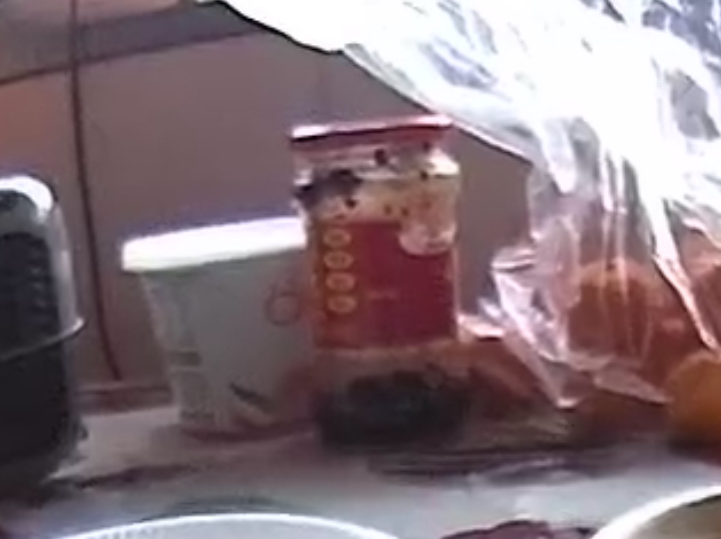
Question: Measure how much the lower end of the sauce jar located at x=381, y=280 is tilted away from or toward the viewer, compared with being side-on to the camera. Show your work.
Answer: Ends: lower x=386, y=443; upper x=378, y=118
Axis, upper to lower (right, down, forward): x=0.05, y=0.99, z=0.11
Result: 7° away from the viewer

